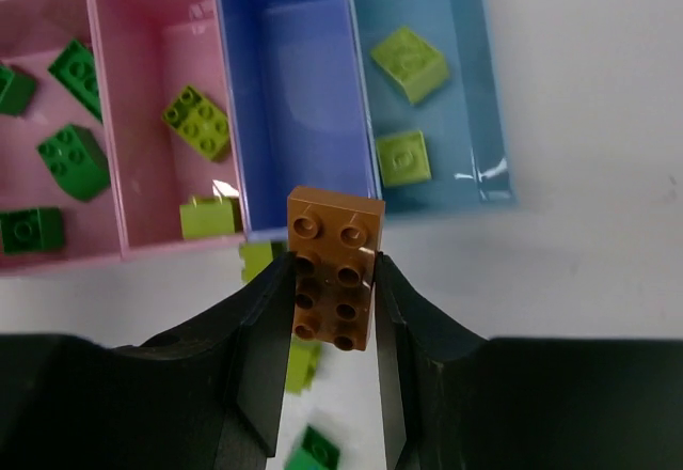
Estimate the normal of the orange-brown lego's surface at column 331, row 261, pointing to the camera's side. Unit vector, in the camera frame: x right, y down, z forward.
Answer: x=-0.19, y=0.49, z=-0.85
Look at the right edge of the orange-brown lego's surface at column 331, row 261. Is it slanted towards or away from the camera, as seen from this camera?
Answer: towards the camera
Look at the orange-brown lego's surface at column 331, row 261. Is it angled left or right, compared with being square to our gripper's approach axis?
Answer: left
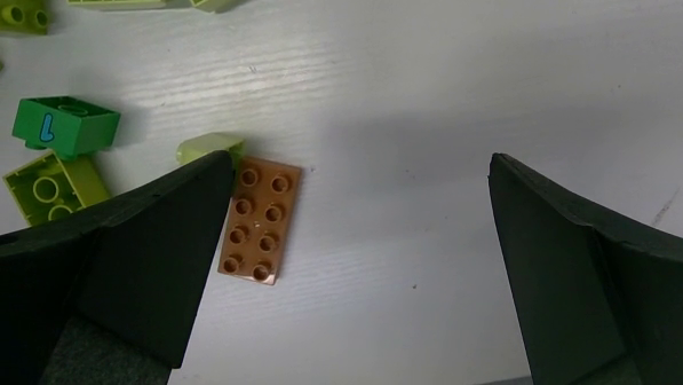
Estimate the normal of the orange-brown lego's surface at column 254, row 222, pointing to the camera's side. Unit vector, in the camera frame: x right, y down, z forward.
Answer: x=-0.07, y=0.26, z=-0.96
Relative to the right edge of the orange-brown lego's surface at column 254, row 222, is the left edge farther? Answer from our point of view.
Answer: yes
